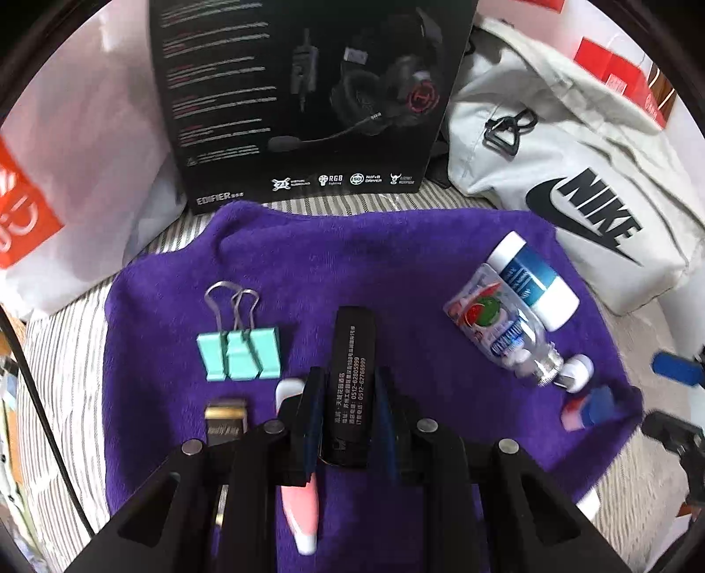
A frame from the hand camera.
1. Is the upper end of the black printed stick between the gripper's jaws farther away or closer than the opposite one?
farther away
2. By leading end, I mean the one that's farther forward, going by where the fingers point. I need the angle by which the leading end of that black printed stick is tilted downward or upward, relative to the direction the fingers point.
upward by 44°
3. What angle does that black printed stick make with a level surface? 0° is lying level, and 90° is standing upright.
1°
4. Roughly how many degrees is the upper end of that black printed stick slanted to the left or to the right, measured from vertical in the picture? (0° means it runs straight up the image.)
to the right by 4°
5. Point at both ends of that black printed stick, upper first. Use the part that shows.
column 357, row 306 and column 345, row 467
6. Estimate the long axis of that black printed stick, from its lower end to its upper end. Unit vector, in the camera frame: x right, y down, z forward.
(0.07, -0.82, 0.57)
